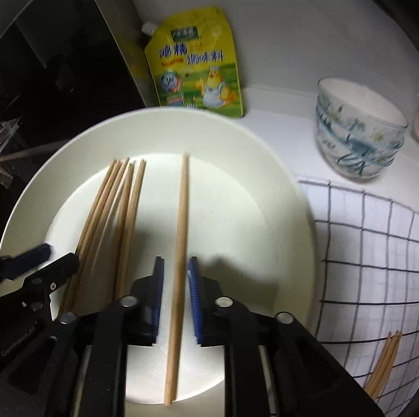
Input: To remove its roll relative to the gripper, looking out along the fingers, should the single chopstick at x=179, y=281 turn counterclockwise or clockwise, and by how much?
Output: Turn it counterclockwise by 5°.
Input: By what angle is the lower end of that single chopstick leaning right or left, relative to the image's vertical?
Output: Left by 4°.
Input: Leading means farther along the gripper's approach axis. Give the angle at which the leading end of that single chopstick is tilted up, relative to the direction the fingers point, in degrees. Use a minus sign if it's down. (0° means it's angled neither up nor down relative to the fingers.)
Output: 50
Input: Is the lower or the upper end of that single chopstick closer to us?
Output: Lower.
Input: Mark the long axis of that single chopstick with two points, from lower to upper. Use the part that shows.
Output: x=170, y=406 and x=186, y=153
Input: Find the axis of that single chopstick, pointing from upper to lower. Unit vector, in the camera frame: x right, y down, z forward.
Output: x=0.01, y=0.88, z=-0.48
